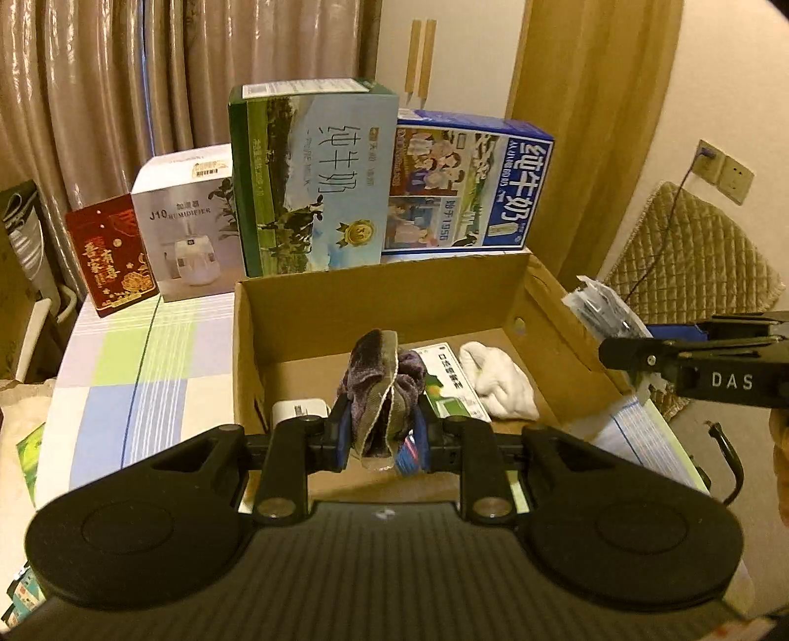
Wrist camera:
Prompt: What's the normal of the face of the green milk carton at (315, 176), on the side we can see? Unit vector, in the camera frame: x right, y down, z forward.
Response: [0.35, 0.70, -0.62]

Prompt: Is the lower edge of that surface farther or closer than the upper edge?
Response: farther

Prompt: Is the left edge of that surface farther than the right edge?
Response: no

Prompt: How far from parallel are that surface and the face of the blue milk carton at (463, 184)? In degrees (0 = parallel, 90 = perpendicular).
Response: 8 degrees

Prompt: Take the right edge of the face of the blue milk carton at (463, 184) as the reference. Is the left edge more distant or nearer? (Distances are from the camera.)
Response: nearer

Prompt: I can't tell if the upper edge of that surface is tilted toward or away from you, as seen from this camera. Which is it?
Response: toward

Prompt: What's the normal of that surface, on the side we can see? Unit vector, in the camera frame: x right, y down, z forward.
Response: [0.23, 0.69, -0.69]

